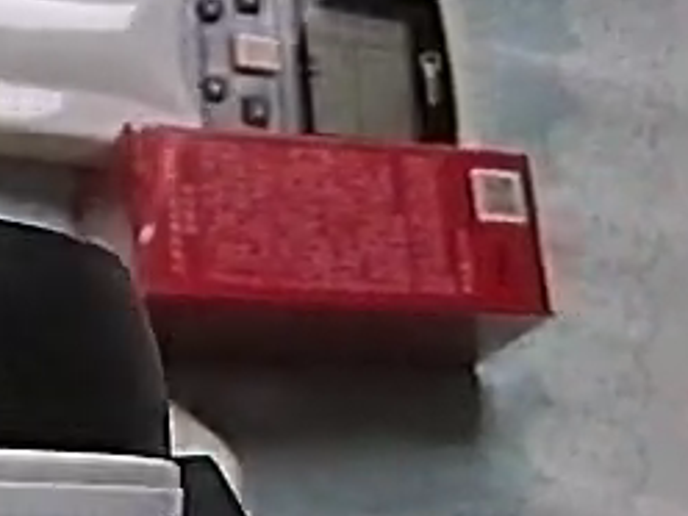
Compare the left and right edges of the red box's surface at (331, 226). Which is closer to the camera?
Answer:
Left.
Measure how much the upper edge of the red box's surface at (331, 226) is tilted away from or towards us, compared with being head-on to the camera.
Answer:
Away by 23 deg.
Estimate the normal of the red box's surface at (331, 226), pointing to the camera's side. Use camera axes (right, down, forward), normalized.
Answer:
[0.42, -0.34, -0.84]
